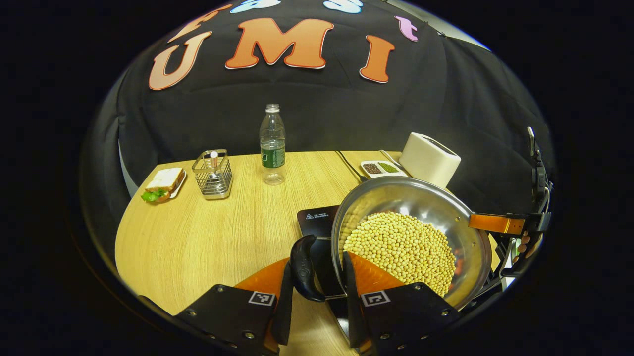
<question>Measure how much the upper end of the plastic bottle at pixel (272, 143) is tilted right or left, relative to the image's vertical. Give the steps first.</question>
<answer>Ends: upper (273, 103); lower (274, 184)
Result: 1 deg left</answer>
